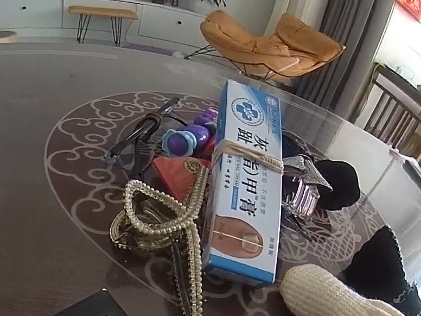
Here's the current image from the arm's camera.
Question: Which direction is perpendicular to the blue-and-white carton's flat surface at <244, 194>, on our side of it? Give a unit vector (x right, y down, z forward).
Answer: (0.28, -0.53, -0.80)

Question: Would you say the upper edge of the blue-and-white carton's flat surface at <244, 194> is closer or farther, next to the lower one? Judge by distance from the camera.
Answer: farther

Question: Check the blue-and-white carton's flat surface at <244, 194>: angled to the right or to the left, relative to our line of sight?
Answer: right

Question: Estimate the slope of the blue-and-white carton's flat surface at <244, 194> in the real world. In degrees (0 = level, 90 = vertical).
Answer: 25°

